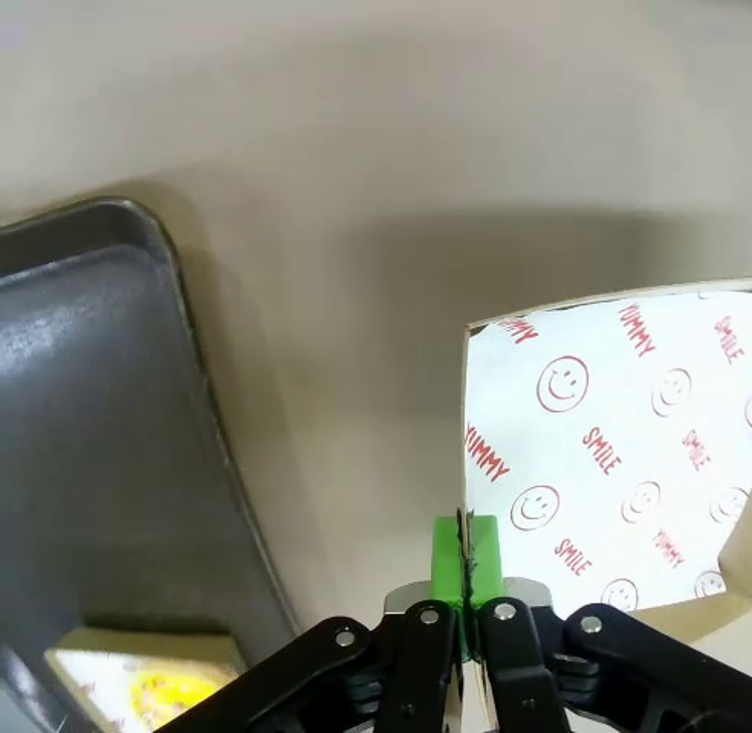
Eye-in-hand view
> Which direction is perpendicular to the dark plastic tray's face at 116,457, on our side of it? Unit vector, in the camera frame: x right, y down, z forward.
[-0.03, 0.37, -0.93]
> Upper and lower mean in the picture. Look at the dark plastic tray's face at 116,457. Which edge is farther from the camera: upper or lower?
the lower edge
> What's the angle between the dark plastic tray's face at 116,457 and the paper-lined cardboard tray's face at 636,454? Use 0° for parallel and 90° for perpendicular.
11°
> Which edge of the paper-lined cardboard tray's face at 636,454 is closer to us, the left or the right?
the left edge
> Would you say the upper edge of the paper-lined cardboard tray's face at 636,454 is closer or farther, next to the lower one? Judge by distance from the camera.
closer
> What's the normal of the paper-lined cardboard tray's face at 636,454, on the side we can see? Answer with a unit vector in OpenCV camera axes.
[0.13, 0.27, -0.95]
